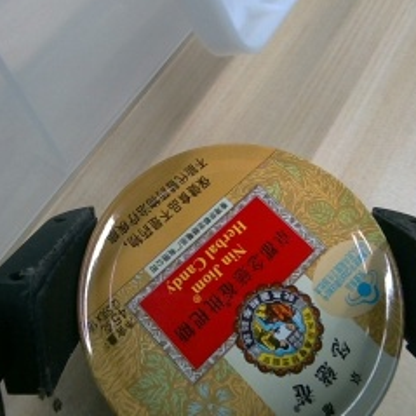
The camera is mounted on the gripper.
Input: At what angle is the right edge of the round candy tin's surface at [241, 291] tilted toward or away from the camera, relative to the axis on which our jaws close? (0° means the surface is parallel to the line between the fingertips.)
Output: Away from the camera by 1 degree
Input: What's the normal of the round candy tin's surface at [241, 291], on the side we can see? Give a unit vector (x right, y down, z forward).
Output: x=0.04, y=-0.30, z=-0.95
